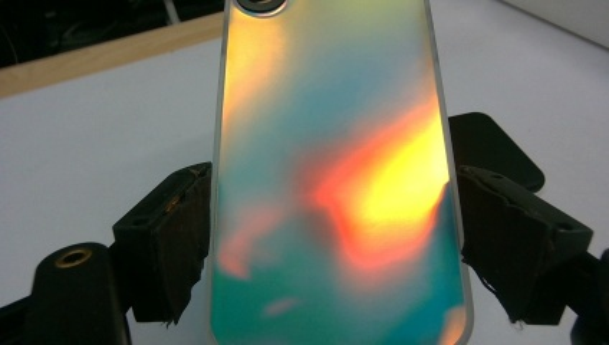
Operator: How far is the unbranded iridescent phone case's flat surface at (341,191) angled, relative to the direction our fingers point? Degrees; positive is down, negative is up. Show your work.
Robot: Normal (right, down, forward): [-0.04, -0.18, -0.98]
Fingers: [0.00, -0.30, 0.95]
Result: -28
